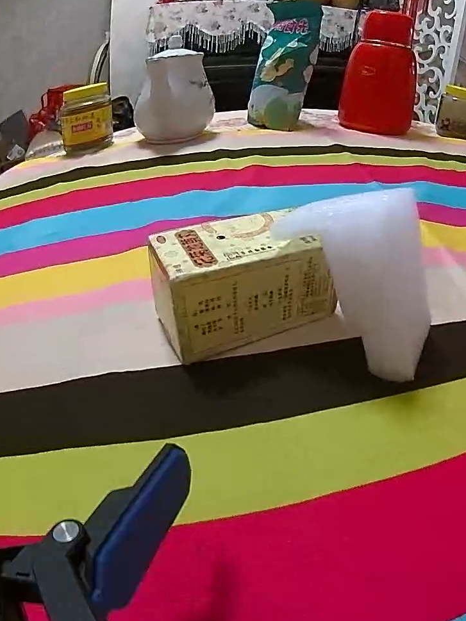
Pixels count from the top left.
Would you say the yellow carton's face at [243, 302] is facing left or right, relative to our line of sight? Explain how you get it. Normal (right, down, forward): (0.35, 0.51, -0.78)
Result: Right
